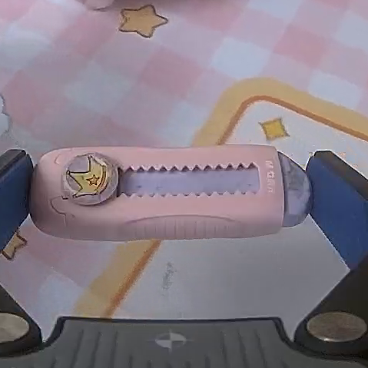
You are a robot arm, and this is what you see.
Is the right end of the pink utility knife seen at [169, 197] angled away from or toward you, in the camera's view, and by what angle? 4° away
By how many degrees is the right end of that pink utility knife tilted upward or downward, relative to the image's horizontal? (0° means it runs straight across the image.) 1° up
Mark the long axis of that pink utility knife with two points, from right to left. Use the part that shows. [310, 191] and [28, 195]
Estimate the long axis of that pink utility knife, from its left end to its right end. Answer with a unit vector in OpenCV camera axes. [1.00, -0.02, 0.10]
